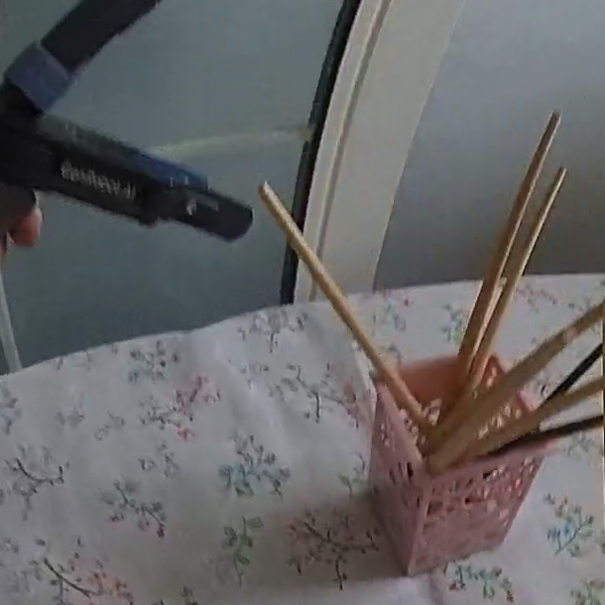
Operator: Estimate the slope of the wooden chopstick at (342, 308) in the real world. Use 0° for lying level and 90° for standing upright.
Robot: 53°
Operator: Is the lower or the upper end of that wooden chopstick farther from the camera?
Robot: Lower
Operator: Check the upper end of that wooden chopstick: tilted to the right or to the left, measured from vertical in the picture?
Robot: Left
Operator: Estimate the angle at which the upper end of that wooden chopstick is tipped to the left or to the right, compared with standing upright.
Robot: 37° left
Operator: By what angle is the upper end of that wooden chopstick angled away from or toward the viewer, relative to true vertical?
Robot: 3° away
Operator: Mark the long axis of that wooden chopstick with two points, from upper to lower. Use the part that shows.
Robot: (261, 184) and (428, 432)
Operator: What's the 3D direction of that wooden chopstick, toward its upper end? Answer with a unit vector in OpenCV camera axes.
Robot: (-0.55, -0.73, -0.40)
